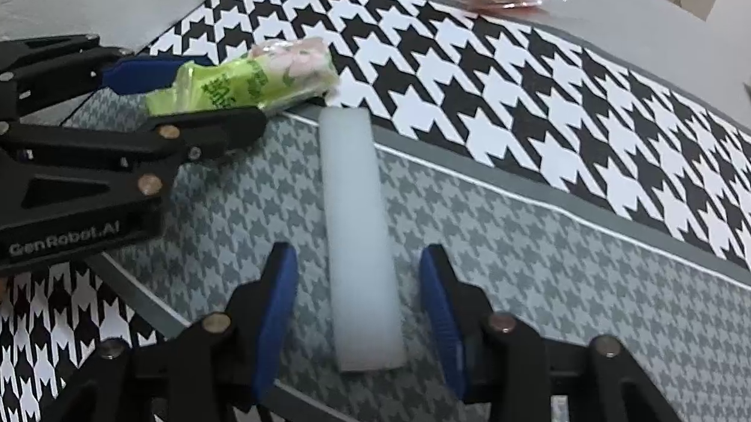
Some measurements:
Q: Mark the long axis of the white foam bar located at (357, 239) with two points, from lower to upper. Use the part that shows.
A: (372, 372) and (342, 105)
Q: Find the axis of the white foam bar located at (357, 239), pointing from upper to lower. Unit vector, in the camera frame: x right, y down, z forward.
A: (0.13, 0.89, -0.44)
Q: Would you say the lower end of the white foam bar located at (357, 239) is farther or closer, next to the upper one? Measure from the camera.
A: closer
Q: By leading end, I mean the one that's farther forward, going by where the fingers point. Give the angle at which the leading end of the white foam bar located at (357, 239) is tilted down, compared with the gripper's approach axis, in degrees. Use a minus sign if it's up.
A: -41
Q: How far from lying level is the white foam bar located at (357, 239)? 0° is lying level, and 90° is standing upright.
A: 1°
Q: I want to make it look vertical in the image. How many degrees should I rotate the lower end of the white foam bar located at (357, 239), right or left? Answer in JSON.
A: {"turn": "left", "degrees": 6}
